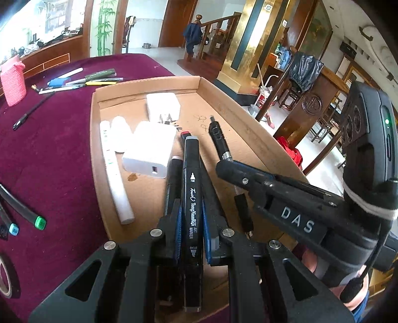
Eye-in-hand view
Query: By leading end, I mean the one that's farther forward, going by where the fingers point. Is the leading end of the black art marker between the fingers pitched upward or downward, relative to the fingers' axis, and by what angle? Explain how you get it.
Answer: Ends: upper (190, 136); lower (193, 311)
Axis, lower to upper (right, down, forward): [-0.04, -0.90, 0.44]
Fingers: [-0.06, -0.25, 0.97]
Result: Up by 49 deg.
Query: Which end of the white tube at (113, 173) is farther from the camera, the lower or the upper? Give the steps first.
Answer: Ends: upper (103, 121); lower (128, 223)
Axis, lower to upper (right, down, forward): [-0.48, -0.77, 0.42]
Result: Upper.
